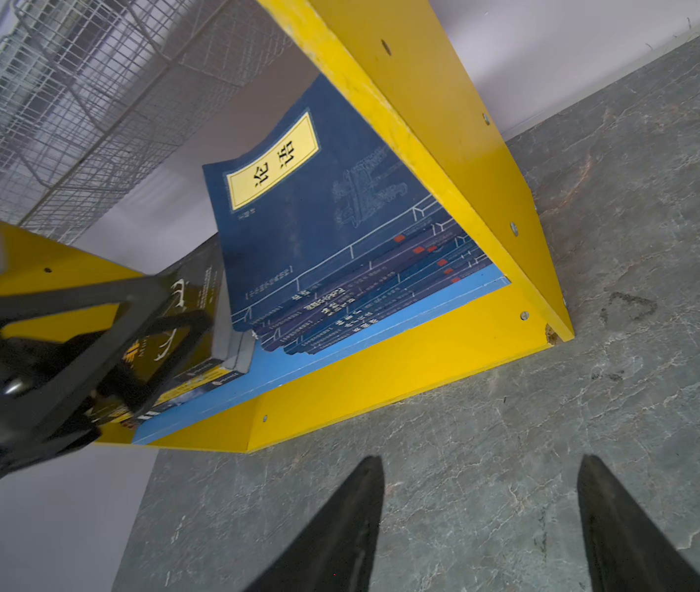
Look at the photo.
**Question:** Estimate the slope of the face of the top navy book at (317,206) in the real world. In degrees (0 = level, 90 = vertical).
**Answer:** 19 deg

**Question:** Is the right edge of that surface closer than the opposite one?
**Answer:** yes

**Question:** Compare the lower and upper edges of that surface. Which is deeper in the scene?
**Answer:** the upper edge

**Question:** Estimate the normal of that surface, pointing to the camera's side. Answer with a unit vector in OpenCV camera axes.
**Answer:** x=-0.70, y=-0.11, z=-0.71

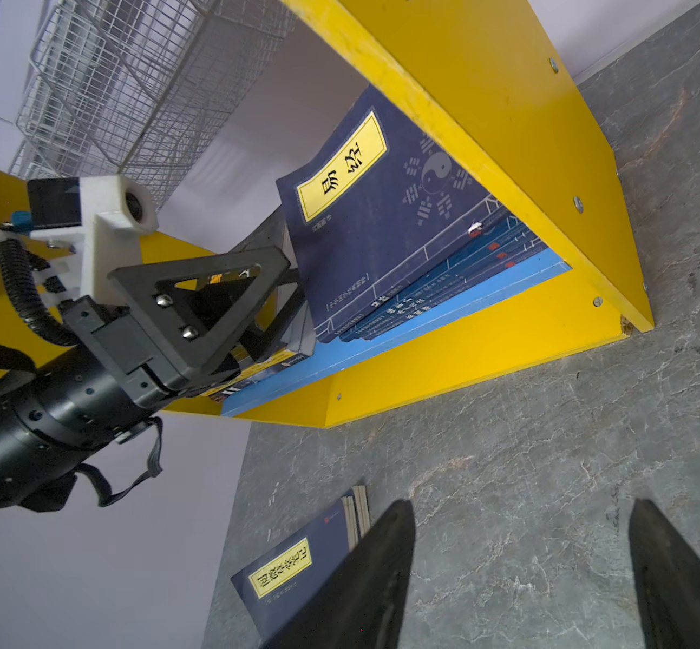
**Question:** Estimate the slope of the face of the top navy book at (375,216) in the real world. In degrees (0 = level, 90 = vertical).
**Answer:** 20 deg

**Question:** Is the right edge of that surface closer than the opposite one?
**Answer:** yes

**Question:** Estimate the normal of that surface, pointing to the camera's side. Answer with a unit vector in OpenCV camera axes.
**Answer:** x=-0.80, y=0.02, z=-0.59

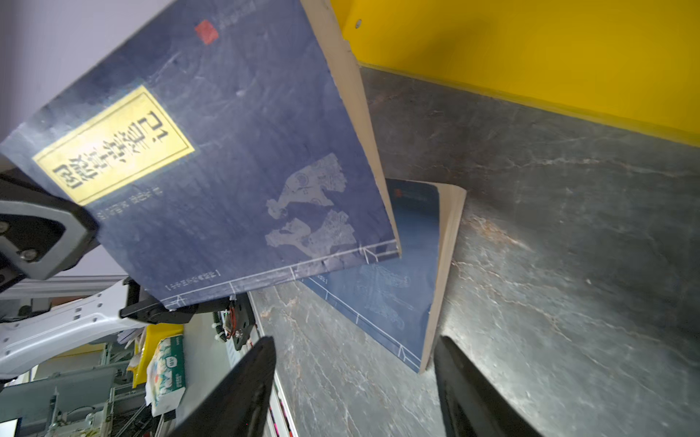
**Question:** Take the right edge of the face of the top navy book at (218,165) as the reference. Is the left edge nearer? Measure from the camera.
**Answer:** no

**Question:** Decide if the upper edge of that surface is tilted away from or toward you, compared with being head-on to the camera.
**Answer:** toward me

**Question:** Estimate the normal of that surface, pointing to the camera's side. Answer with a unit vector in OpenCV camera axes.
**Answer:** x=-0.19, y=0.54, z=-0.82

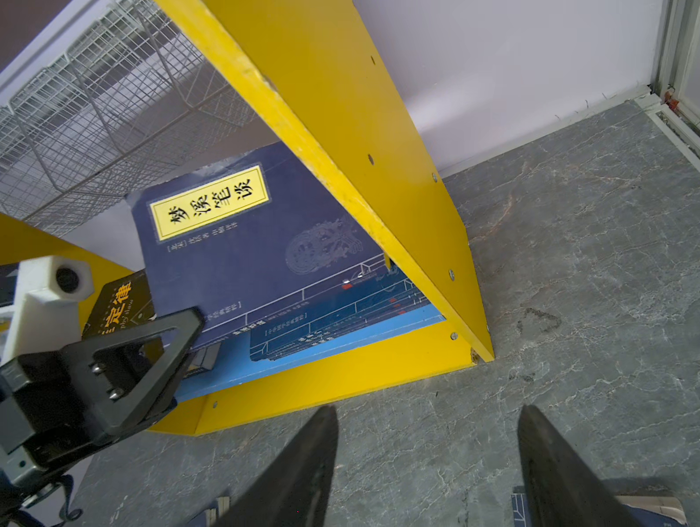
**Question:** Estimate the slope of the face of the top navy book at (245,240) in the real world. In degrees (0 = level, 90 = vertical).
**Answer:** 33 deg

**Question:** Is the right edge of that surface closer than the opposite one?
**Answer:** yes

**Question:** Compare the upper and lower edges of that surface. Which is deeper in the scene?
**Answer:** the upper edge

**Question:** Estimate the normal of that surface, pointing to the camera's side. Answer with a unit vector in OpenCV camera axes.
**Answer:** x=-0.32, y=-0.10, z=-0.94

